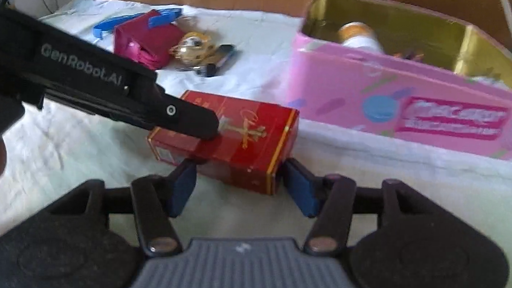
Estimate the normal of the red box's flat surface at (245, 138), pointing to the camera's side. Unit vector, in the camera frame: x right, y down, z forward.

[-0.07, -0.62, -0.78]

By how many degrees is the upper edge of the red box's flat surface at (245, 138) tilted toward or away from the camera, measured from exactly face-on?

Away from the camera by 40 deg.

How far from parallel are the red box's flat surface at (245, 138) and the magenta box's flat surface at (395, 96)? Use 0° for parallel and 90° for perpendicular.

78 deg.

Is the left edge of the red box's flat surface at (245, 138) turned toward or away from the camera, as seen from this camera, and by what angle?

Away from the camera by 7 deg.

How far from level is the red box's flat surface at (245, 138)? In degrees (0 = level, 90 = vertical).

13 deg.

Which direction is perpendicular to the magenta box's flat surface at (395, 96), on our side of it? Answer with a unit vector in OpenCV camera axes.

[-0.31, 0.61, -0.73]

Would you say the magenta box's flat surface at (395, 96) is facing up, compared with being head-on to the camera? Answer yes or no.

No.

